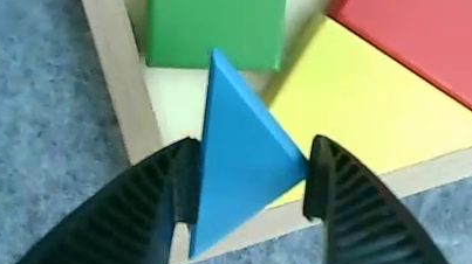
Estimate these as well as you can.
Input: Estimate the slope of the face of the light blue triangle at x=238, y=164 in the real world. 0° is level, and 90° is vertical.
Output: 13 degrees
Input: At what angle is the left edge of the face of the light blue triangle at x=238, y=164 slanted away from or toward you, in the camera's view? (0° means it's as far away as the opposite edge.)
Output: 1 degree away
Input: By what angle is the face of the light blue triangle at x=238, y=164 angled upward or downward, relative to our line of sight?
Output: 26 degrees down
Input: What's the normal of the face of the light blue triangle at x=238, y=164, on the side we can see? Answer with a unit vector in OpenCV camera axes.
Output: x=-0.02, y=0.39, z=-0.92
